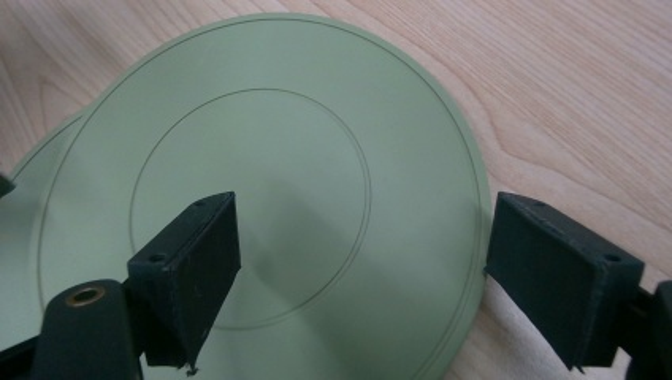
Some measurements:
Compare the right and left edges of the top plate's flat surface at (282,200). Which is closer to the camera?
The right edge.
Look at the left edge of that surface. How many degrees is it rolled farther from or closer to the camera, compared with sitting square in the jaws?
Farther from the camera by 5 degrees.
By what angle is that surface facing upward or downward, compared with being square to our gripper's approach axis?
Upward by 34 degrees.
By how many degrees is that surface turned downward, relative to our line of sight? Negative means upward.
-15
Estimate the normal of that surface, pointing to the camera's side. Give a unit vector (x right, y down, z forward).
x=-0.08, y=-0.28, z=-0.96
